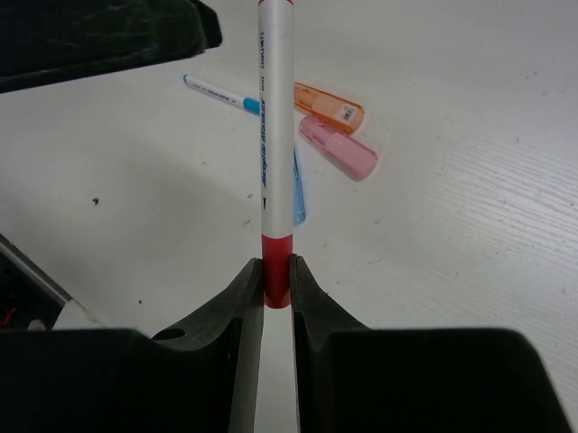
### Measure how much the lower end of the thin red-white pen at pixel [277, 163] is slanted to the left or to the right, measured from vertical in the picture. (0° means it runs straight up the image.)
1 degree right

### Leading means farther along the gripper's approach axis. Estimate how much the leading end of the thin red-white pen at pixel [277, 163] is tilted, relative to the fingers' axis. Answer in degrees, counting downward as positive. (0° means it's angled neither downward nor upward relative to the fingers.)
-50

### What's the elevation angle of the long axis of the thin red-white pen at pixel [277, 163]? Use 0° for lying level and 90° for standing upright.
19 degrees

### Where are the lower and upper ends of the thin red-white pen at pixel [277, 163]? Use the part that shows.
[278, 308] and [275, 0]

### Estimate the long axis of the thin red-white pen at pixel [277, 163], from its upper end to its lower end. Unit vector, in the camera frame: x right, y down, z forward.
[0.01, 0.99, 0.17]

